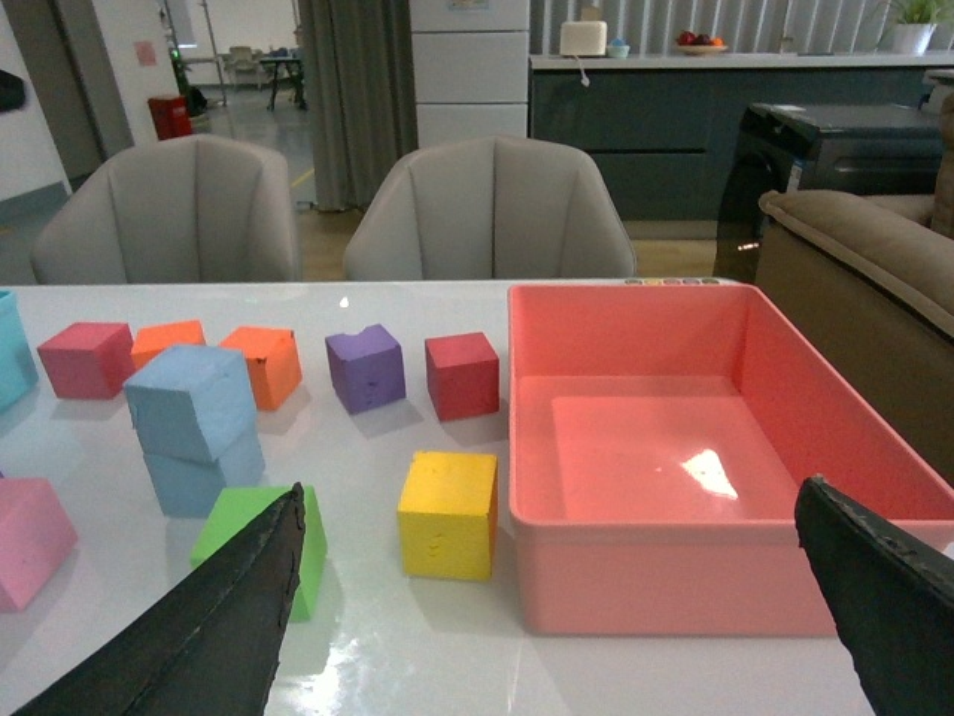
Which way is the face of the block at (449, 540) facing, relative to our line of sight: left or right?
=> left
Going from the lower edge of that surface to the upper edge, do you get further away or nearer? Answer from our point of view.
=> nearer
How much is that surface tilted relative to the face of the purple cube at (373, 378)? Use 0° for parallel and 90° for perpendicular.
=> 35°
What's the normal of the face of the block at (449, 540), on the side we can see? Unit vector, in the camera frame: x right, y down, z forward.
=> (-0.11, 0.51, -0.85)
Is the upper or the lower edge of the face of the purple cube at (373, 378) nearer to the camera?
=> upper
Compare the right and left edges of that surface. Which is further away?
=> right
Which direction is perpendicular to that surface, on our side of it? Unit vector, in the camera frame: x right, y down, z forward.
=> (0.48, 0.44, -0.76)
